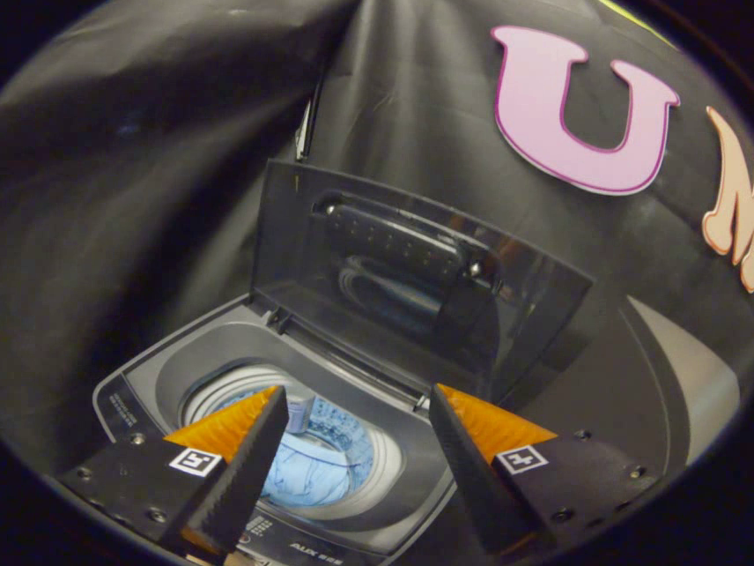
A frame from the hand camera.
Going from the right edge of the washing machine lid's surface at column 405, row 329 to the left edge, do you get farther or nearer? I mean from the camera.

Farther.

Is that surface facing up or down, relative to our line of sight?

Down.

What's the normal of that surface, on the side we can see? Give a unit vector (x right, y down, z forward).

[-0.42, 0.38, -0.83]

